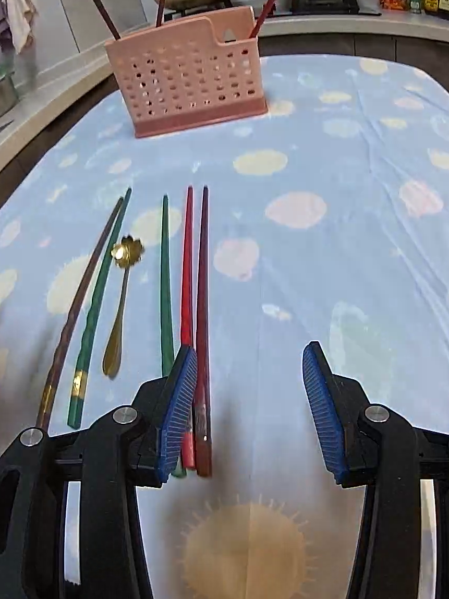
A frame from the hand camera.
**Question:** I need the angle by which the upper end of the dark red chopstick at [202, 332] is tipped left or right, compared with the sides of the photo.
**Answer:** 0 deg

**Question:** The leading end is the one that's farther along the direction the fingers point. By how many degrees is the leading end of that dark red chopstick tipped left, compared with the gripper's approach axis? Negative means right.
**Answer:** 5

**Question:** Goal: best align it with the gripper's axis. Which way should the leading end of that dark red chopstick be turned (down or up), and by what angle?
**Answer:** turn it 35 deg down

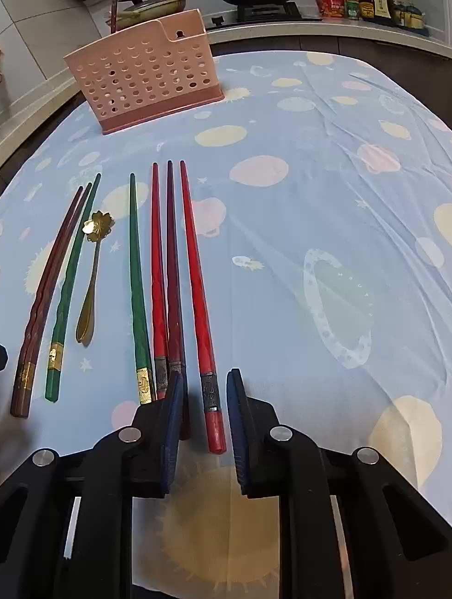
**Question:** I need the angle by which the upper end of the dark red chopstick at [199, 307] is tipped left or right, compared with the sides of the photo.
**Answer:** 7 deg left

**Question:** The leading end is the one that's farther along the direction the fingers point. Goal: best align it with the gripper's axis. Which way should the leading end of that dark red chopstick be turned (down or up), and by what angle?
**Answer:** turn it 44 deg down

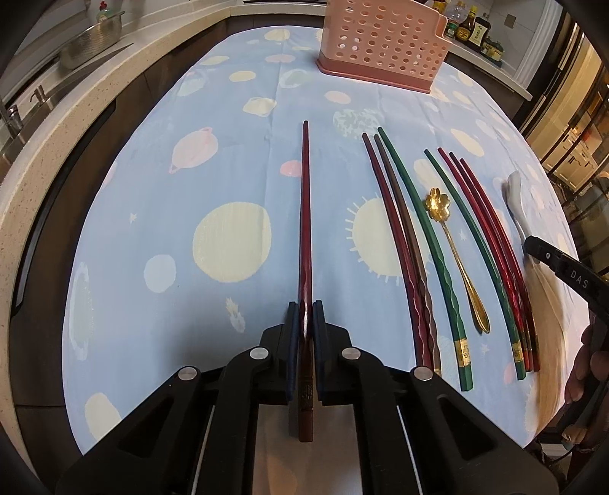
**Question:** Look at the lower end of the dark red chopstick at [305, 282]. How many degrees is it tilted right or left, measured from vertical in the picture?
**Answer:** 0 deg

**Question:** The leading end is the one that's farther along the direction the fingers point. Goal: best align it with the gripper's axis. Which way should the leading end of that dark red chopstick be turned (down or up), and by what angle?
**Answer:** turn it 47 deg down

